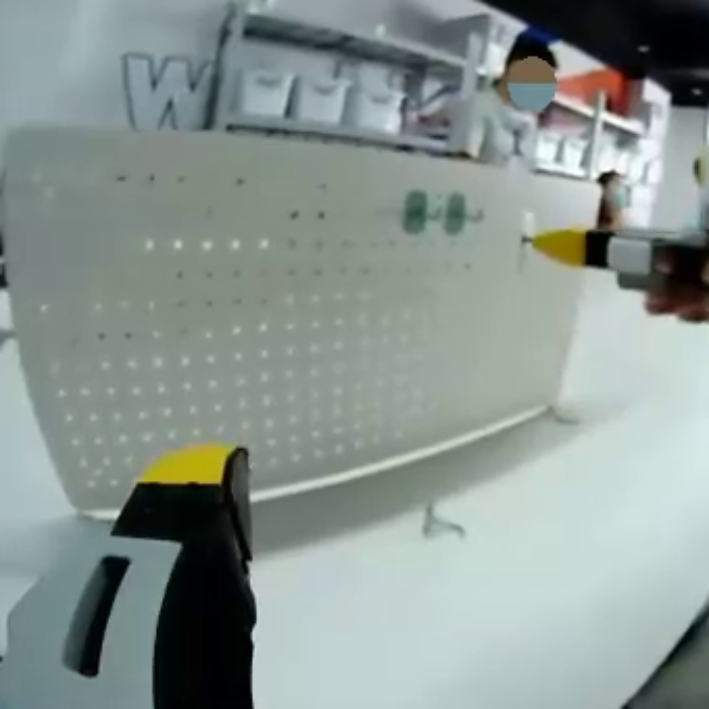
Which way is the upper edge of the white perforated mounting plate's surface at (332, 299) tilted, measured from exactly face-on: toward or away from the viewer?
Toward
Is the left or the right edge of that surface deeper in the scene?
The right edge
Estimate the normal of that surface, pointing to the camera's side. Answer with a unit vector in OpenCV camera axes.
x=0.44, y=0.41, z=-0.80
